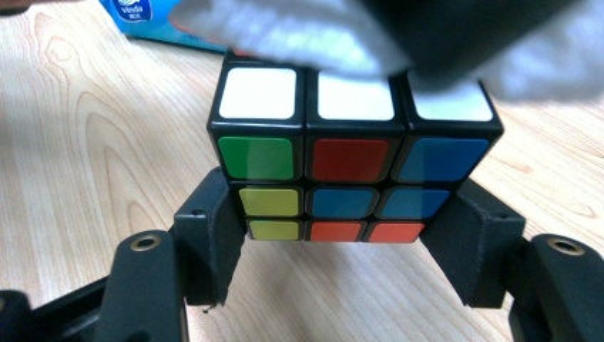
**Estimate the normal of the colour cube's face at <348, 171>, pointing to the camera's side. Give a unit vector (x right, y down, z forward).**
(-0.02, 0.79, -0.62)

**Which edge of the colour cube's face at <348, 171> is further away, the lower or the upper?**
Lower.

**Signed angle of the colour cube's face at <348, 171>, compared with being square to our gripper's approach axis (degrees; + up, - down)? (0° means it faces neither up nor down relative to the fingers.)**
-34

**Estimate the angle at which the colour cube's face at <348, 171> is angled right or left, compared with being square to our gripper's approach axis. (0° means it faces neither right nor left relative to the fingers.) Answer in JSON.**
{"direction": "left", "degrees": 2}

